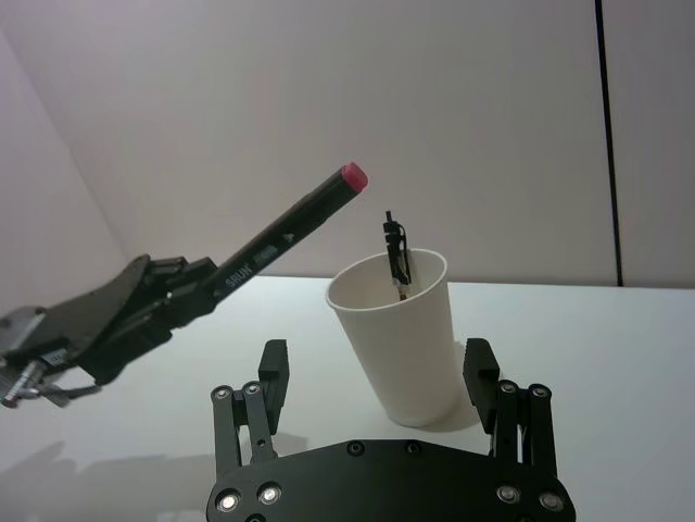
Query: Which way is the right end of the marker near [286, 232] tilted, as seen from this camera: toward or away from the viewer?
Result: toward
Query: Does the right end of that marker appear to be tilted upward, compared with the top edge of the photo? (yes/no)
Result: yes
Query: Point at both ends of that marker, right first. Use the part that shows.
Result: [362, 171] and [208, 295]
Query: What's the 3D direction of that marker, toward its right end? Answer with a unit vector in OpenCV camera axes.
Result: [0.74, -0.51, -0.44]
